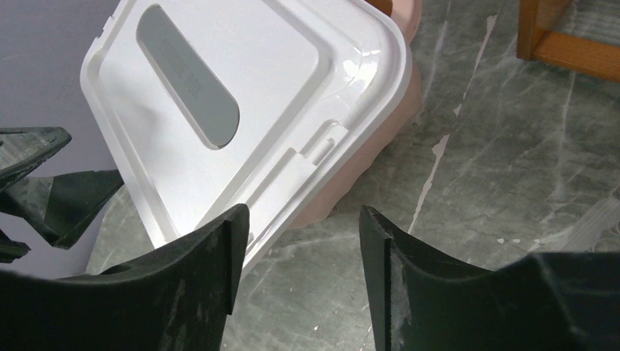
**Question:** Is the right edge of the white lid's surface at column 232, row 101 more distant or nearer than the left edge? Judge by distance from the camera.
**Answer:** Nearer.

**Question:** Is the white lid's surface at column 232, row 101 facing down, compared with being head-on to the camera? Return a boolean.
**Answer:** False

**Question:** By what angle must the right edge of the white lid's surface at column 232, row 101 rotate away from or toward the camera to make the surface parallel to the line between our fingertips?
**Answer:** Turn it 29 degrees away from the camera.

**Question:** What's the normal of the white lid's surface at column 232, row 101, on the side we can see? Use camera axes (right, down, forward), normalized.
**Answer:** [-0.51, -0.13, -0.85]

